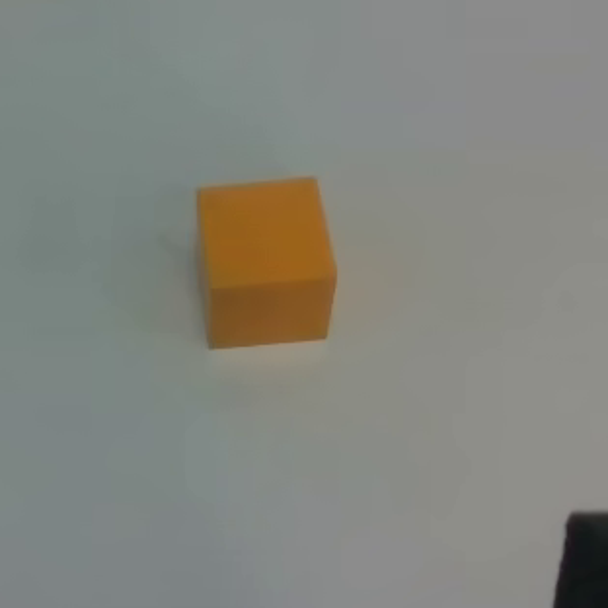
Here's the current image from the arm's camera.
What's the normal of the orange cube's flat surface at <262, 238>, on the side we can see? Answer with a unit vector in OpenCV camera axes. (0.07, -0.52, -0.85)
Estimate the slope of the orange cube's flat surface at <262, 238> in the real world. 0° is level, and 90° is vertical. 1°
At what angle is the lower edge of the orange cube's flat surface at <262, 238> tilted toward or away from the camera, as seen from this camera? 35° toward
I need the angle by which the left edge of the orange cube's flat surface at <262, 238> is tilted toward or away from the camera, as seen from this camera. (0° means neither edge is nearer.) 3° toward
